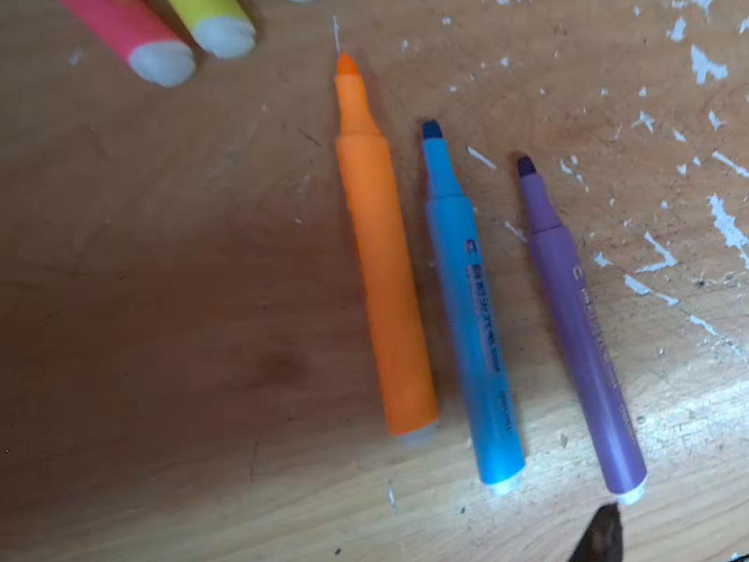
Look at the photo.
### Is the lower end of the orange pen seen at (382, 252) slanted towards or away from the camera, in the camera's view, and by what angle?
Towards by 5°

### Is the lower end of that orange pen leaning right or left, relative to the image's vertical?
Right

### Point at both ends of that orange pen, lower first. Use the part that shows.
(417, 435) and (344, 53)

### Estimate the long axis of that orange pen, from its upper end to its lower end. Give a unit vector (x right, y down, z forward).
(0.18, 0.98, -0.03)

